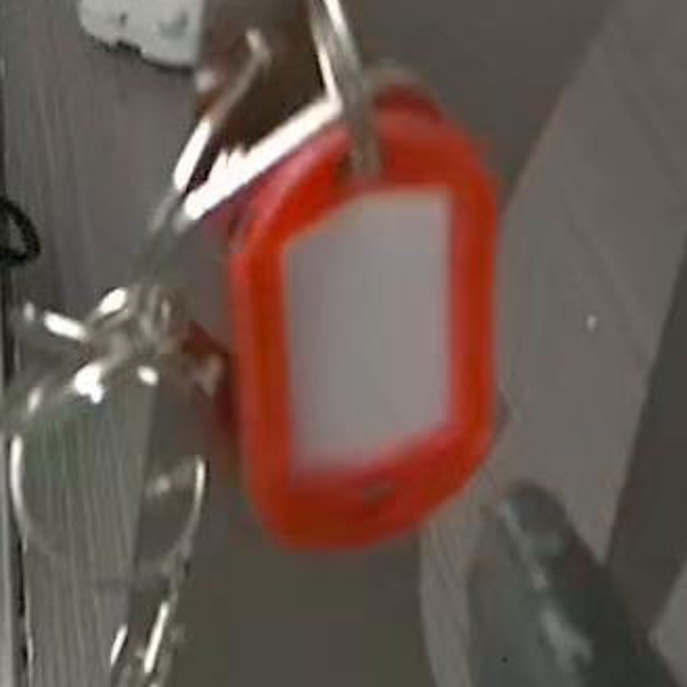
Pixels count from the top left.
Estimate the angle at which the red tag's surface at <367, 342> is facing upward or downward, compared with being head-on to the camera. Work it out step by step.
Normal (right, down, forward): [0.17, 0.58, -0.80]
Result: down by 36°

